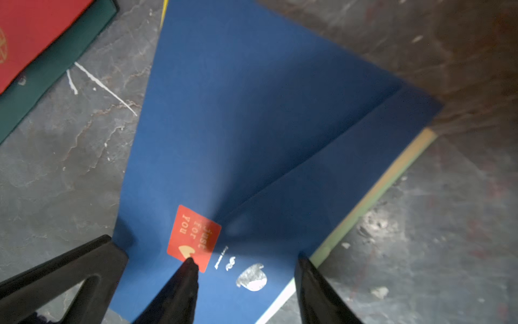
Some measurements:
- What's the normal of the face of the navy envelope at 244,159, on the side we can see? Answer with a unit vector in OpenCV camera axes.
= (-0.30, 0.23, -0.92)
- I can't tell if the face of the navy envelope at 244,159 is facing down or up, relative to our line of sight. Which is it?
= Down.
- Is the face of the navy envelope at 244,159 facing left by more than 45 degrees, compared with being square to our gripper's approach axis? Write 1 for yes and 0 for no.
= 0
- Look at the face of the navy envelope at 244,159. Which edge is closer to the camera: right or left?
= Right.
